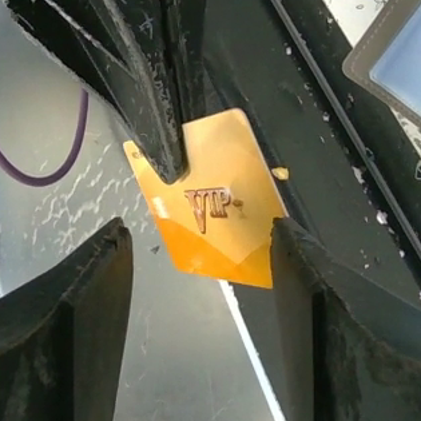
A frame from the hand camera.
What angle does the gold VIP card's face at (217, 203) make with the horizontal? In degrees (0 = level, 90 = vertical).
21 deg
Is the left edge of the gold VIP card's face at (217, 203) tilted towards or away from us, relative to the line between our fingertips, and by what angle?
away from us by 52 deg
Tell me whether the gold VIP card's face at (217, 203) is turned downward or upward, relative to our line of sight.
downward
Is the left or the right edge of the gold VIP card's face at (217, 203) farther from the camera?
the left edge
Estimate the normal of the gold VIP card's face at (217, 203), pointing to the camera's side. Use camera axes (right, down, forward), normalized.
x=-0.79, y=0.37, z=-0.49
